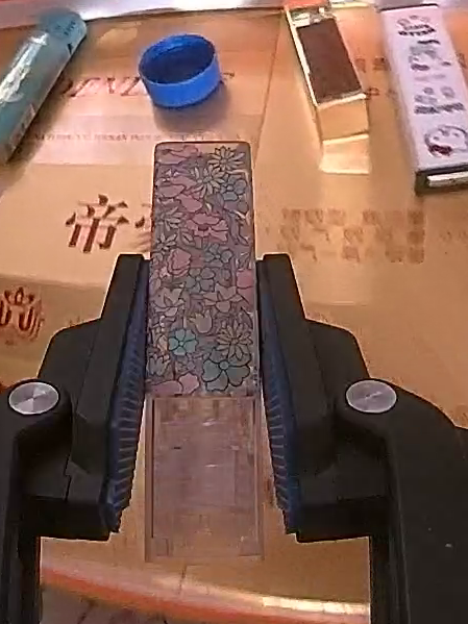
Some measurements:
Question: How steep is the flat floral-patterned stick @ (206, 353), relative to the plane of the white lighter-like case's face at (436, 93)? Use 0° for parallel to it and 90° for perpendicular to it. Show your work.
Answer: Ends: lower (209, 561); upper (203, 141)
Axis, upper to lower (right, down, forward): (0.03, 0.96, -0.28)
Other normal: (-0.16, -0.41, -0.90)
Result: 8 degrees

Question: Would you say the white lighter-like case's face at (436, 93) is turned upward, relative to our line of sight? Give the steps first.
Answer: Normal (right, down, forward): (-0.16, -0.41, -0.90)
Result: yes

